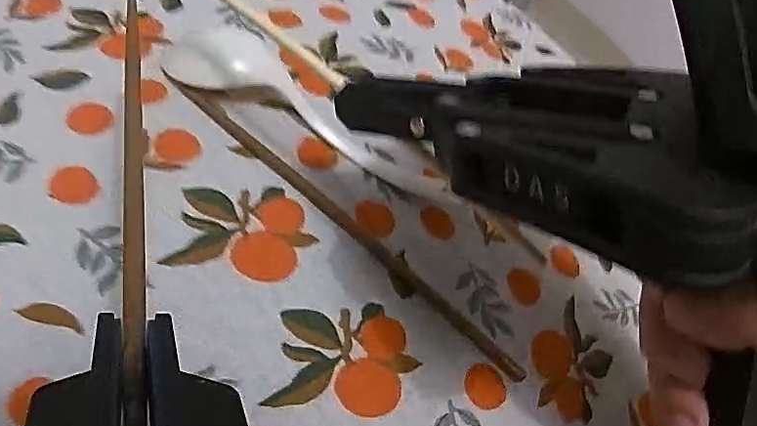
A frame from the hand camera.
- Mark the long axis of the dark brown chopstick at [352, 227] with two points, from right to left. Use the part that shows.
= [522, 382] and [172, 79]
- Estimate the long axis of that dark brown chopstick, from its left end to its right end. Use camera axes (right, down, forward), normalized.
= (0.77, 0.63, -0.13)
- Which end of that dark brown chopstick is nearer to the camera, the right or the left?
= Right
